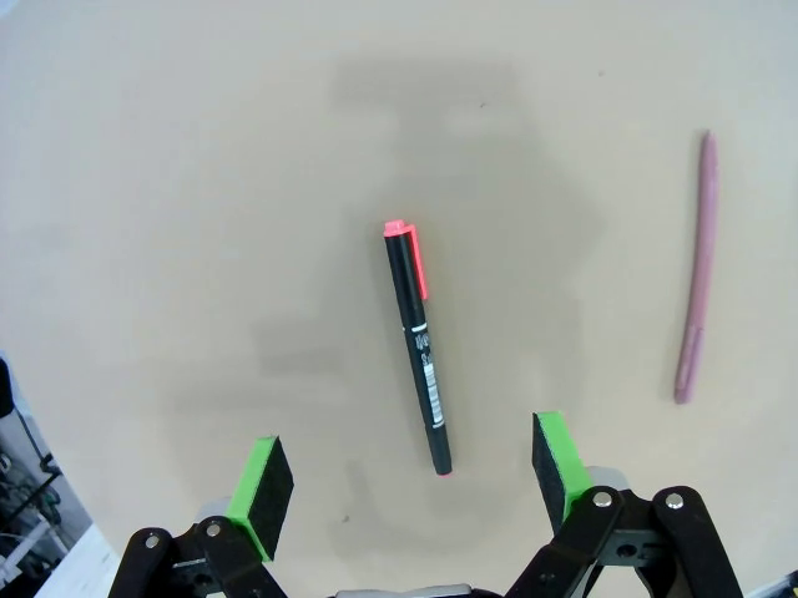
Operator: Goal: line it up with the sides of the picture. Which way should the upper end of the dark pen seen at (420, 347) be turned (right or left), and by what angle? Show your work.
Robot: Ends: upper (398, 220); lower (441, 475)
Result: turn it right by 10°
